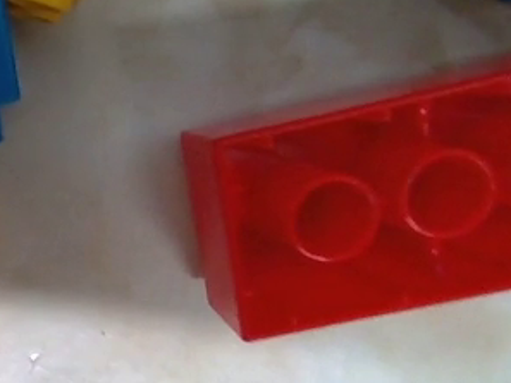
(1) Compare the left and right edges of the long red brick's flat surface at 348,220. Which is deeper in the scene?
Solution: The right edge
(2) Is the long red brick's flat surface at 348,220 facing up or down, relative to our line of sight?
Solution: Down
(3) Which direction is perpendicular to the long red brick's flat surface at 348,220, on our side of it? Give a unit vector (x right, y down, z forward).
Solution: x=0.40, y=0.15, z=-0.90
